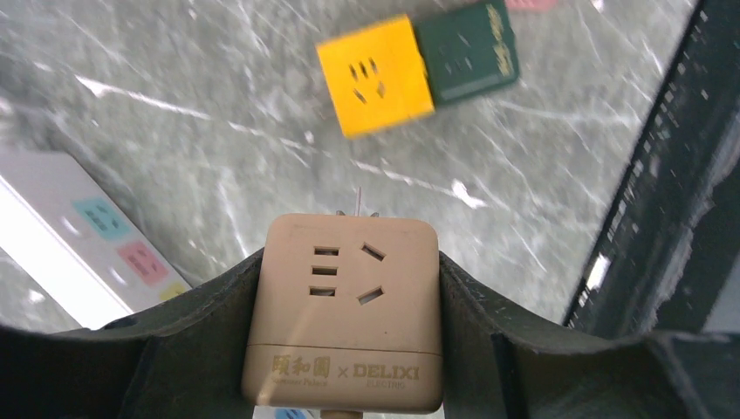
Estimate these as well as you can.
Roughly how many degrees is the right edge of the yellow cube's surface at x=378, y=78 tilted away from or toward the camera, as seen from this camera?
Toward by 3°.

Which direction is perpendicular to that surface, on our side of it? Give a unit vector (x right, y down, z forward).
[-0.08, 0.20, -0.98]

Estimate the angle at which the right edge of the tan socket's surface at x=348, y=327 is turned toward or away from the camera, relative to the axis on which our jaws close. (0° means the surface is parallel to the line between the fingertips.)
Away by 1°.

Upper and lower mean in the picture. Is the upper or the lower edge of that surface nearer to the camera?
Lower.

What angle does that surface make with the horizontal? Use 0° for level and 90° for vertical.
40°.

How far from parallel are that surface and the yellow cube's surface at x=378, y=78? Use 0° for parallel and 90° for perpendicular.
43°.

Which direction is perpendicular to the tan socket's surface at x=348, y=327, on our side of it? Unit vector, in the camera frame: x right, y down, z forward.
[0.03, -0.52, -0.86]

